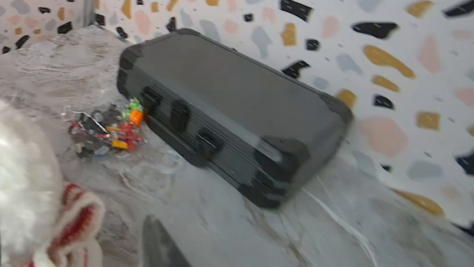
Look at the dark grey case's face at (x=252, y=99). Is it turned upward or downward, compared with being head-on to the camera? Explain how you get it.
Normal (right, down, forward): (0.28, -0.75, -0.60)
Result: up
